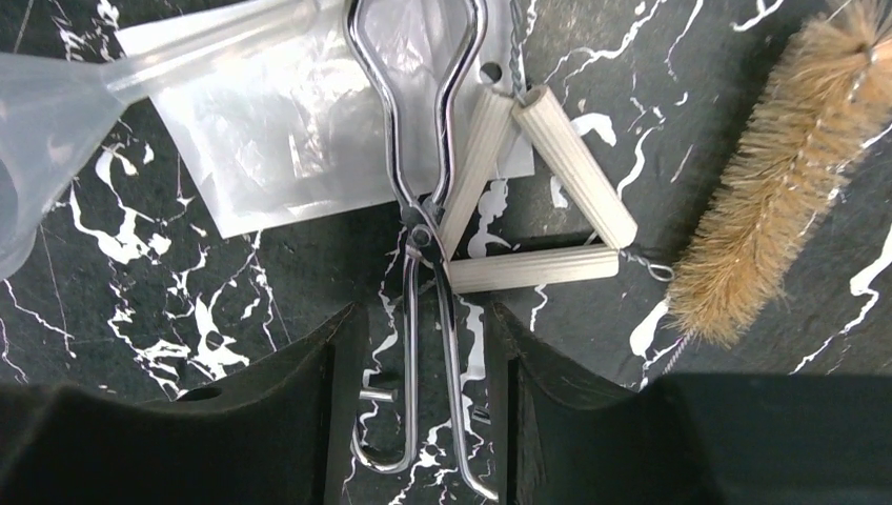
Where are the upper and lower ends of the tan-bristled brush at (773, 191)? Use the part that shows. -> (876, 0) and (695, 339)
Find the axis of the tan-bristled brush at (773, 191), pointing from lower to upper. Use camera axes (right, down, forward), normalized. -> [0.10, -0.85, -0.52]
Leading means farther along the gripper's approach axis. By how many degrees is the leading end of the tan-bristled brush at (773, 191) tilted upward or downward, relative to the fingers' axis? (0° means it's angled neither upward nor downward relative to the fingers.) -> Up by 72 degrees.
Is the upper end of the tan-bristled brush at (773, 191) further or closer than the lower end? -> Closer.
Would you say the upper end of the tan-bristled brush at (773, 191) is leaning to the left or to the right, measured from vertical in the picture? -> Right.
